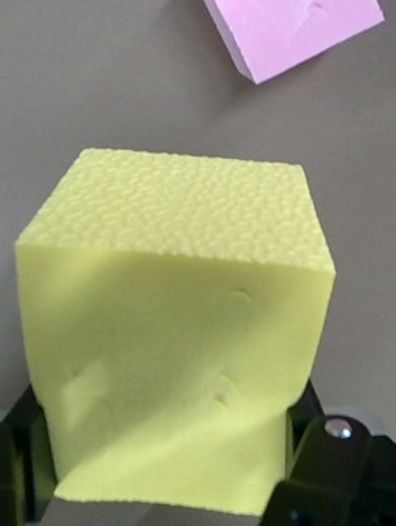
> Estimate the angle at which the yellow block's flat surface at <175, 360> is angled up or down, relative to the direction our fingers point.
Down by 10°
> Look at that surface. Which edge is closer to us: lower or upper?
Upper
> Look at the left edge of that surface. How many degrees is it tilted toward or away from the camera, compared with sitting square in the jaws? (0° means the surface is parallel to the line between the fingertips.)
Away by 3°
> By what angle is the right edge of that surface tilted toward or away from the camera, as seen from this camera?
Toward by 6°
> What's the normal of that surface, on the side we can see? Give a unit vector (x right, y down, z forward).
[-0.06, 0.46, -0.89]
